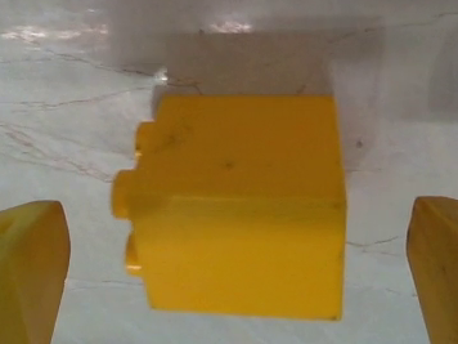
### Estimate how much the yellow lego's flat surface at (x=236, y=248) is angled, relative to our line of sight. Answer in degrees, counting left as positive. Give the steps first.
Normal (right, down, forward): (-0.12, 0.68, -0.73)
Result: 10

